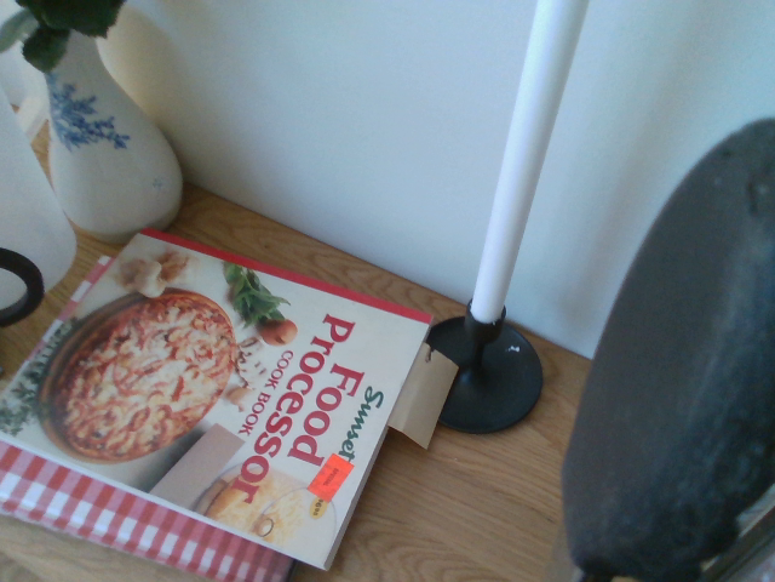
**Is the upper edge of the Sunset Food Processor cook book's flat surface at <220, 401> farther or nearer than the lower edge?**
farther

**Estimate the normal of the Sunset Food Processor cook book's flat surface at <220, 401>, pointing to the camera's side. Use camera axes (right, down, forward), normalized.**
x=-0.02, y=-0.56, z=-0.83

